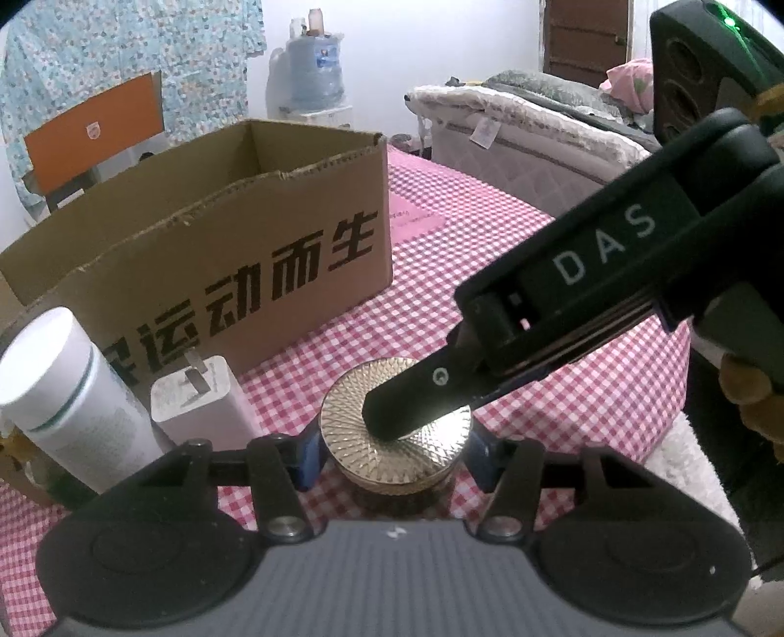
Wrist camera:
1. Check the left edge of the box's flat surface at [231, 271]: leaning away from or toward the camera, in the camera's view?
toward
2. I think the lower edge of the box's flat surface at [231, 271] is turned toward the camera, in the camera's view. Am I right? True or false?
false
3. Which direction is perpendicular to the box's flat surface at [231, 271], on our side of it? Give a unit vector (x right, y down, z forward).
(0.66, 0.51, -0.55)
